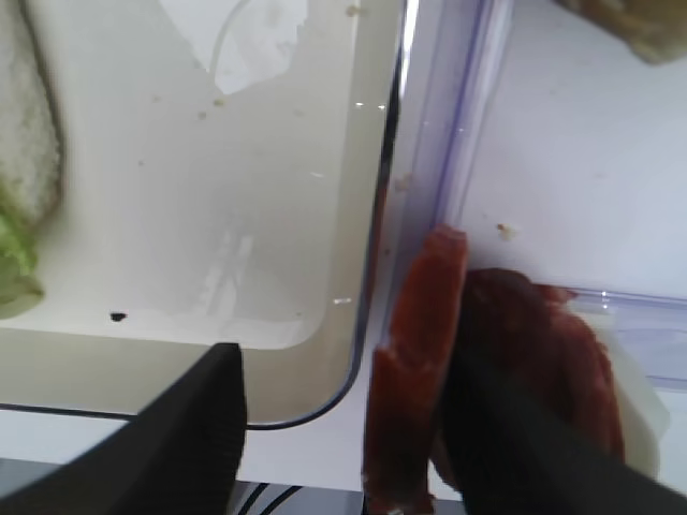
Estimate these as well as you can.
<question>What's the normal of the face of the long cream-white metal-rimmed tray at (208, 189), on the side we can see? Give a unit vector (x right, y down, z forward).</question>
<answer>x=-0.02, y=0.51, z=-0.86</answer>
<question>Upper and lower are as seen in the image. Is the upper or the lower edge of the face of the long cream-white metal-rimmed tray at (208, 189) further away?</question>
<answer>lower</answer>
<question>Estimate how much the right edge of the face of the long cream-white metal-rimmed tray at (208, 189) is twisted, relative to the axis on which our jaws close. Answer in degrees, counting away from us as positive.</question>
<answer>-1</answer>
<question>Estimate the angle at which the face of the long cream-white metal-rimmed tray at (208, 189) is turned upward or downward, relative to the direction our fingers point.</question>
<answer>7° down</answer>
